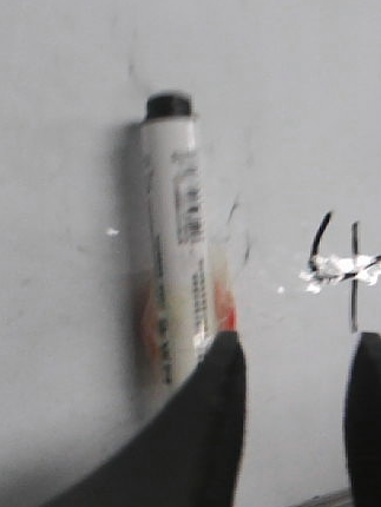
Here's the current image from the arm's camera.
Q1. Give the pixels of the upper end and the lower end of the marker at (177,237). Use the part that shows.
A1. (161,92) and (193,384)

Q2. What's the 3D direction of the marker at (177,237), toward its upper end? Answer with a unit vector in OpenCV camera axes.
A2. (-0.11, -0.98, -0.14)

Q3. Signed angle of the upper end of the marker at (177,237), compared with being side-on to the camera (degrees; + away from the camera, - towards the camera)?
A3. -7

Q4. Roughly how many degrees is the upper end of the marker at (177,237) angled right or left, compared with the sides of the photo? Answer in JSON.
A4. {"direction": "left", "degrees": 6}

